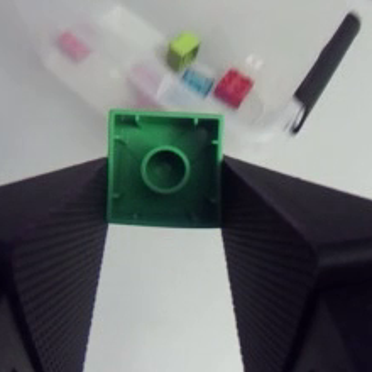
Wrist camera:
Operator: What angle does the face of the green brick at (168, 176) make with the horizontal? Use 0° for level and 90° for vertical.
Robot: 25 degrees.
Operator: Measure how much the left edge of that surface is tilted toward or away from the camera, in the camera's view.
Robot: 4 degrees toward the camera.
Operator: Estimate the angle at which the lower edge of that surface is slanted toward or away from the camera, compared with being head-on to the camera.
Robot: 5 degrees away from the camera.
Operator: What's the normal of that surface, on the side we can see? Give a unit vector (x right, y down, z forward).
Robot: [0.12, 0.11, -0.99]
